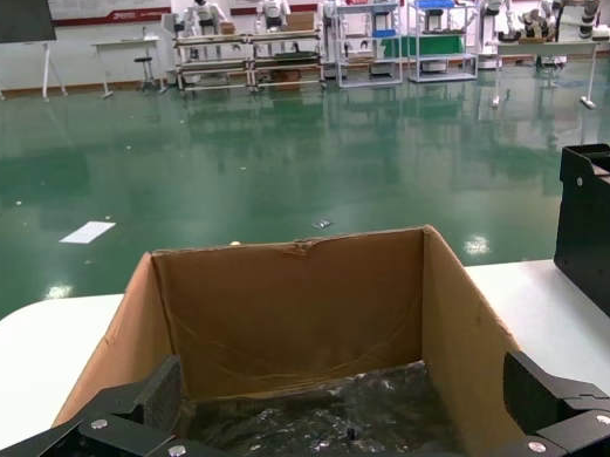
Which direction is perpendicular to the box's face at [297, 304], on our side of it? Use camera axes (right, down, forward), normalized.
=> x=0.04, y=0.41, z=-0.91
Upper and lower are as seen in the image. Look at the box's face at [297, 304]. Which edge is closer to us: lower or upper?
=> upper
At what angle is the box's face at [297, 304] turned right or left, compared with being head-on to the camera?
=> 2° right
